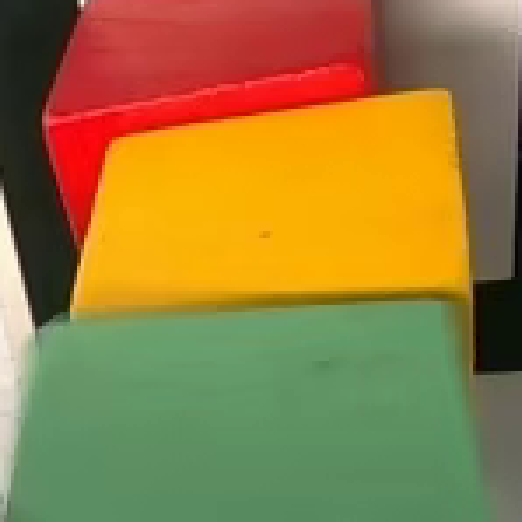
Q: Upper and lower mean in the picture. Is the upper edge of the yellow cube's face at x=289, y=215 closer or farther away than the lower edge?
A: Farther away
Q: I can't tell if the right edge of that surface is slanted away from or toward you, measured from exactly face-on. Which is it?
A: Toward me
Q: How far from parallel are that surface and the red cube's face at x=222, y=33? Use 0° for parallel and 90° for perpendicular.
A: 2°
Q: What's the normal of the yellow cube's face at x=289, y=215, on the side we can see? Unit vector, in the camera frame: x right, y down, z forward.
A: [-0.13, -0.83, -0.53]
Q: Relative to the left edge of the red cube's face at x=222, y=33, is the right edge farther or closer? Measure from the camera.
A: Closer
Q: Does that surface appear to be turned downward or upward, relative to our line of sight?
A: Upward
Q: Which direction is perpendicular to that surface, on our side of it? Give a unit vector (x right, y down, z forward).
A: [-0.17, -0.84, -0.51]
